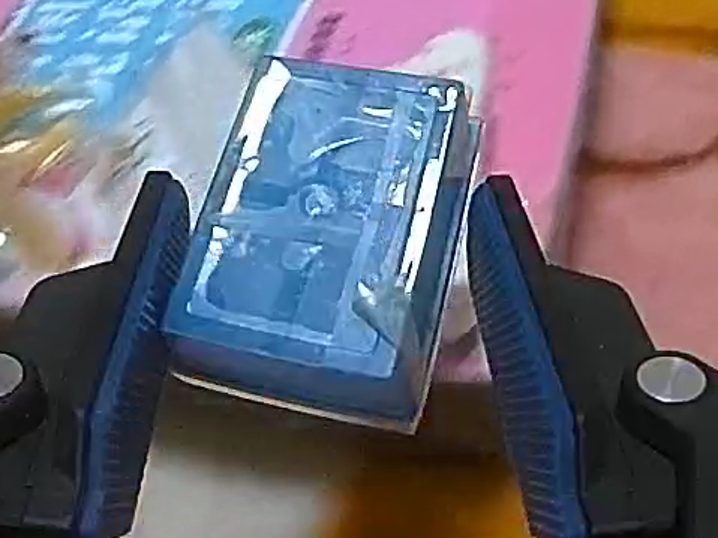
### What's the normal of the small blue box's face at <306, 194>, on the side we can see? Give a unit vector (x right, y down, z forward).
(-0.12, -0.37, -0.92)

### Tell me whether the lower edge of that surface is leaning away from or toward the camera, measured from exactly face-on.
Toward.

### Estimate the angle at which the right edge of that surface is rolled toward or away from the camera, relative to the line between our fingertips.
9° toward.

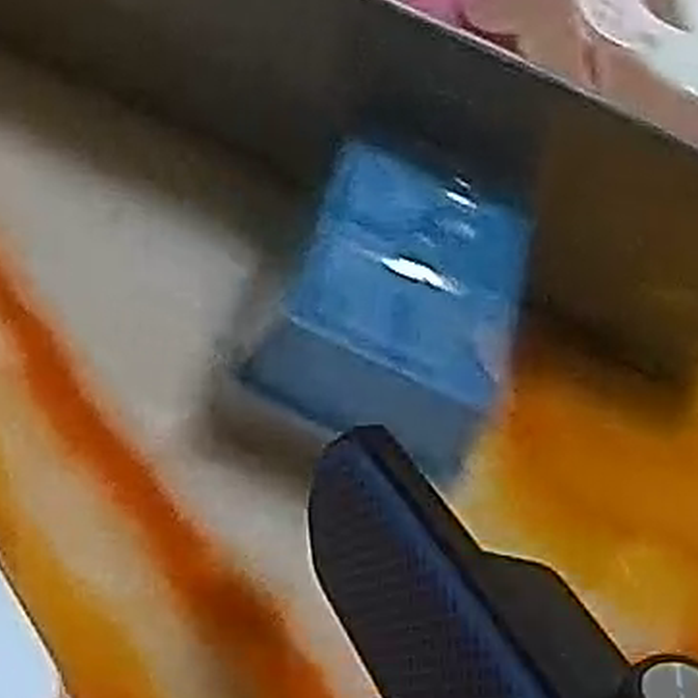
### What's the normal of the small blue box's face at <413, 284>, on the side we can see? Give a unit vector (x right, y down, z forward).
(0.37, -0.53, -0.76)

